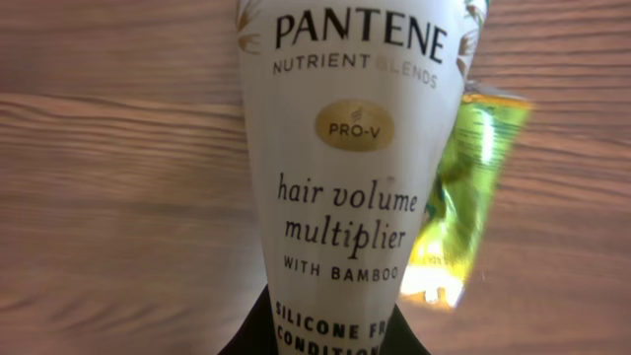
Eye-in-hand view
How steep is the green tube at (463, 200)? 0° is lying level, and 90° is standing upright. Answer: 5°
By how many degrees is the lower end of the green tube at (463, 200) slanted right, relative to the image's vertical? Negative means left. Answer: -17
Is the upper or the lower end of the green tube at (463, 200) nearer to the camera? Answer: Upper
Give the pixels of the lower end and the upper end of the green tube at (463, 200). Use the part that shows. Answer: (428, 309) and (498, 86)
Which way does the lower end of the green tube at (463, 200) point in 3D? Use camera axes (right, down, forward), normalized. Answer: x=-0.10, y=0.92, z=0.38
